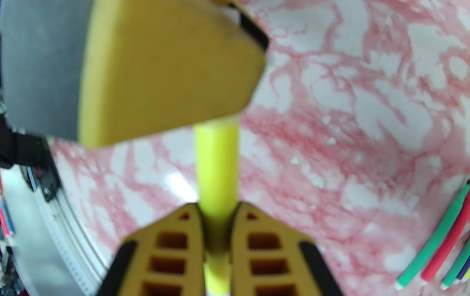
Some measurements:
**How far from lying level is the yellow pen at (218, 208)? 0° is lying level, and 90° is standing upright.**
25°

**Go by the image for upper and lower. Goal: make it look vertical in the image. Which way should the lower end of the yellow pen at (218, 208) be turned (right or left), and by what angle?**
0°

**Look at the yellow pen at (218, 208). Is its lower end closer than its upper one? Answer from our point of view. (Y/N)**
N

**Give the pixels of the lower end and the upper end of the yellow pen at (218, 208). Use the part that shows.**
(218, 295) and (218, 115)

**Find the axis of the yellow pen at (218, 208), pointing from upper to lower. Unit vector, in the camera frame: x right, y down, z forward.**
[-0.03, 0.92, 0.40]

